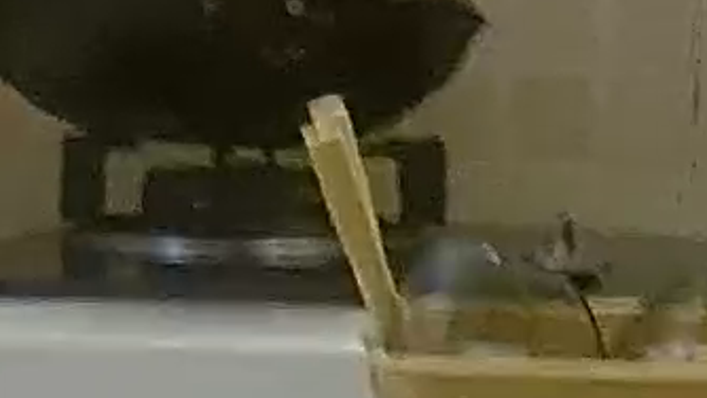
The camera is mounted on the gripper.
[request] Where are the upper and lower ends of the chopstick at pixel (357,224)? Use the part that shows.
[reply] (317,98) and (396,349)
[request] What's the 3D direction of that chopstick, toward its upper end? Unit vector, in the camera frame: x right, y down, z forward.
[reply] [-0.28, -0.89, -0.36]
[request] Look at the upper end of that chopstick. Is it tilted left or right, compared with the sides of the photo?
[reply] left
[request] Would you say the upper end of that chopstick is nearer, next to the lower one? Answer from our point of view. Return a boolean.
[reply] true
